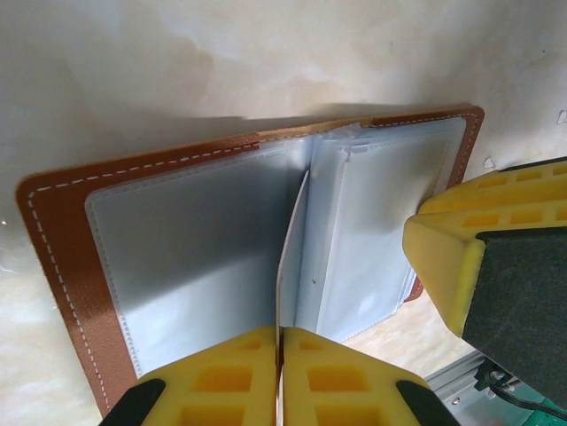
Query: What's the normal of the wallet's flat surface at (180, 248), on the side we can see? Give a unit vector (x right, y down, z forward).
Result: x=0.48, y=0.47, z=-0.74
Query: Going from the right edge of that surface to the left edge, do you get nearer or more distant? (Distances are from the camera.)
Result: Nearer
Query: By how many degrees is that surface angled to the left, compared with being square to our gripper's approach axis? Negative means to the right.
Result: -28
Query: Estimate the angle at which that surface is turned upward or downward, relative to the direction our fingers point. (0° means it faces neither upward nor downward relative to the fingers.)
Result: 6 deg down
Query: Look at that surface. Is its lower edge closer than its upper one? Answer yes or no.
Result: No
